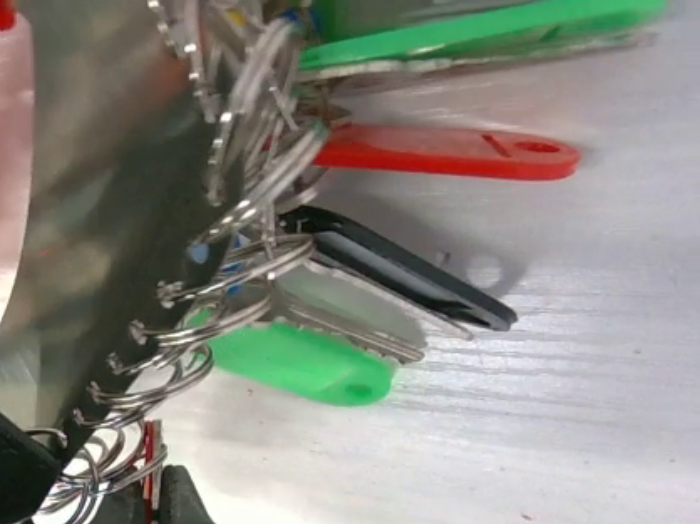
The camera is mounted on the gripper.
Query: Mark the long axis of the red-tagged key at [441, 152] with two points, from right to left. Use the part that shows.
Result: [579, 161] and [318, 144]
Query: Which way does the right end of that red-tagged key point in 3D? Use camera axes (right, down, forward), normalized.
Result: x=0.98, y=0.15, z=-0.14
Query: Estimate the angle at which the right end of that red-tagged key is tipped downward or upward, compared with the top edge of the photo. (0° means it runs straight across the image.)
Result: down by 4 degrees
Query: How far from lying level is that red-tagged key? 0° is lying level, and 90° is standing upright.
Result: 2 degrees
